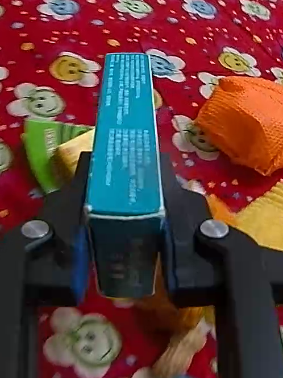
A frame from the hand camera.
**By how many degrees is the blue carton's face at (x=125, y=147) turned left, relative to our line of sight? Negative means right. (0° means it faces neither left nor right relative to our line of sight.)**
0

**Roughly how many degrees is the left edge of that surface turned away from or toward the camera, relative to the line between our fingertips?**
0°.

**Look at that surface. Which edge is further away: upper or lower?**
Upper.

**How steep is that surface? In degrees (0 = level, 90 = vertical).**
15°.

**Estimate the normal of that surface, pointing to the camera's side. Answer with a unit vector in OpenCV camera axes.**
x=0.03, y=-0.65, z=-0.76

